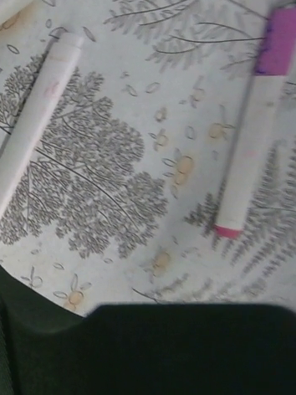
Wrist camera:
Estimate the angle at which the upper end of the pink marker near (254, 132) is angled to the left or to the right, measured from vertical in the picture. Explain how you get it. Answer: Ends: upper (286, 7); lower (228, 237)
Result: 14 deg to the right
